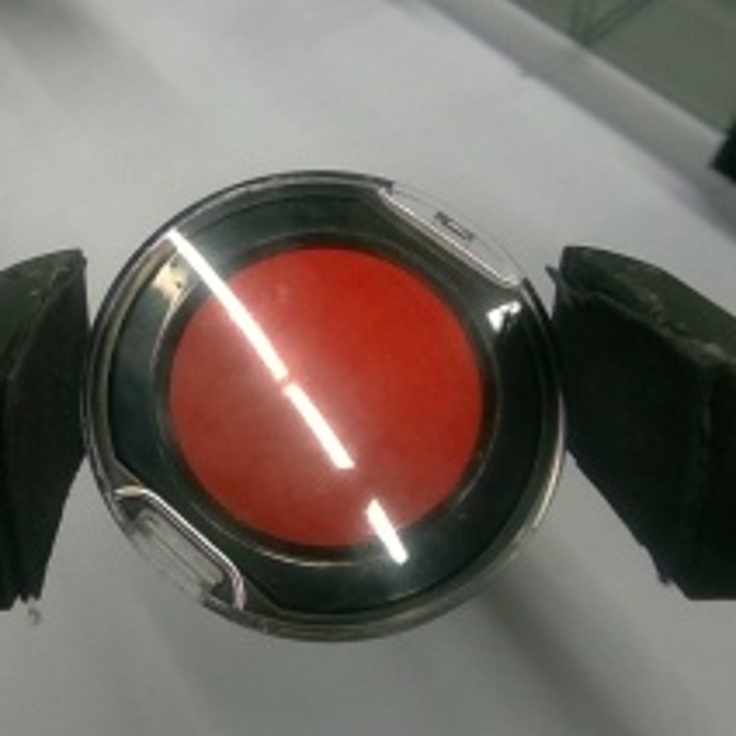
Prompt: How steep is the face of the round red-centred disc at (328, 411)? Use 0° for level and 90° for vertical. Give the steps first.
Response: Normal (right, down, forward): x=0.10, y=-0.29, z=-0.95
Up: x=-0.11, y=-0.40, z=-0.91
Result: 14°

